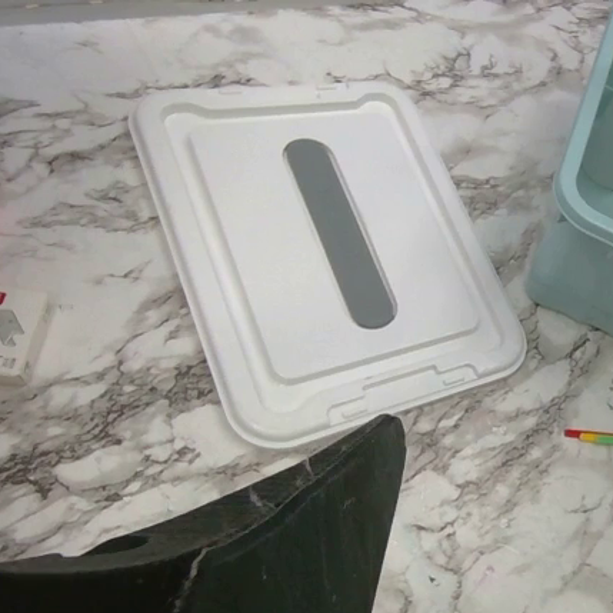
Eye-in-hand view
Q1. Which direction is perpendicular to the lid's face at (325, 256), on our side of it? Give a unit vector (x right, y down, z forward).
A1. (0.03, -0.47, -0.88)

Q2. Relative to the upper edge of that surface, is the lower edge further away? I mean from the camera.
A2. No

